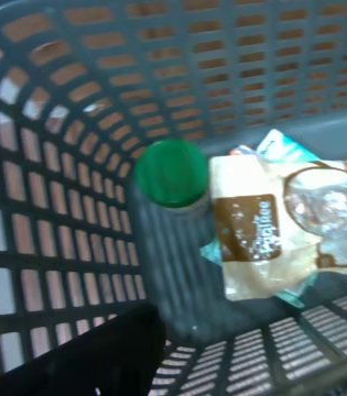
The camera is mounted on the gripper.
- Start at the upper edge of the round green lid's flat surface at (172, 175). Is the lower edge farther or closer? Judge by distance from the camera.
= closer
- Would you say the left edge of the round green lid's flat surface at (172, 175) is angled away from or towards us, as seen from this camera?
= away
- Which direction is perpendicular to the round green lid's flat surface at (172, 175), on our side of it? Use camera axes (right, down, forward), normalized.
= (-0.20, -0.23, -0.95)
